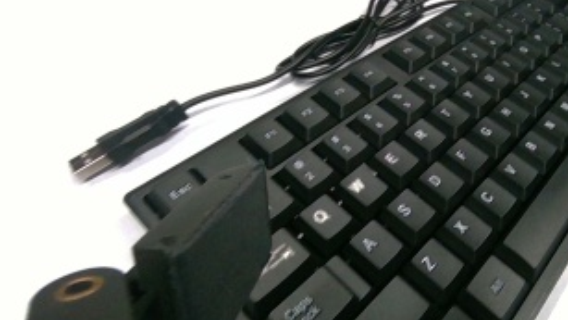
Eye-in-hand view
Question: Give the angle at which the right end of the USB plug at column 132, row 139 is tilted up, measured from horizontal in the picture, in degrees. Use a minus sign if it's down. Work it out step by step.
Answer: Ends: right column 182, row 106; left column 75, row 175
Result: 32

